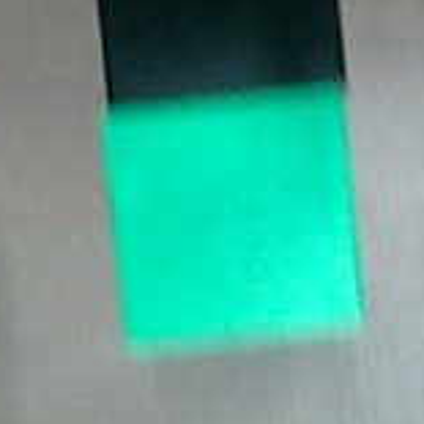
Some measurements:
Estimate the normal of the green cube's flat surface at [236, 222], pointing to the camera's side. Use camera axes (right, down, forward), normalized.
x=-0.06, y=0.33, z=-0.94
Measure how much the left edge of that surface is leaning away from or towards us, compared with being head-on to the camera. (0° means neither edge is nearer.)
Away from us by 2°
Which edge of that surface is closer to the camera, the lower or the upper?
The upper edge
